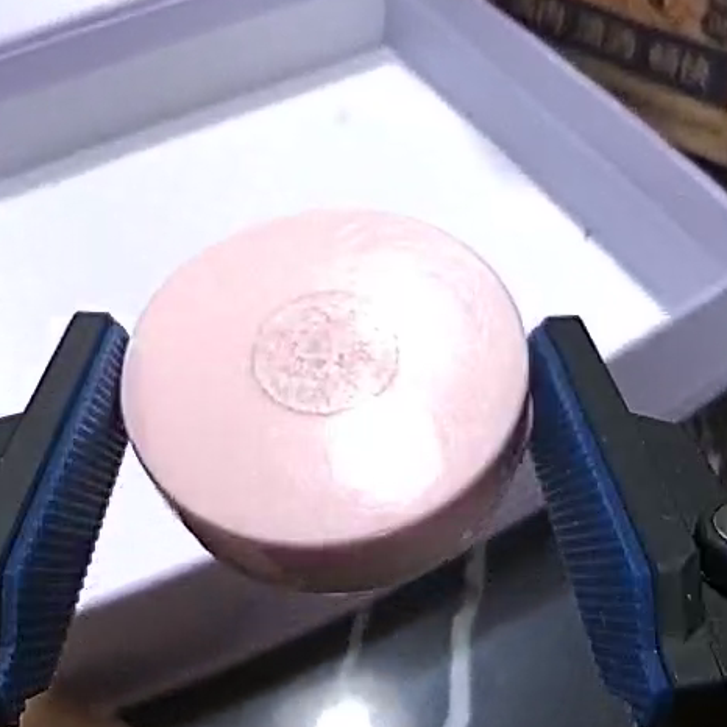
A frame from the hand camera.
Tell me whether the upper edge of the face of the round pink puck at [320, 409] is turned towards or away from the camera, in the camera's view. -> away
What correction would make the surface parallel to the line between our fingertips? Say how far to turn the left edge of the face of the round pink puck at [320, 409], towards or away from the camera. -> turn it 7° towards the camera
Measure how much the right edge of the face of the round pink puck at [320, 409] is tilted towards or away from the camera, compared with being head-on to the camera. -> 8° towards
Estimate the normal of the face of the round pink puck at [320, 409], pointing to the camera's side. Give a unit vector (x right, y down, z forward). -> (-0.08, -0.53, -0.85)
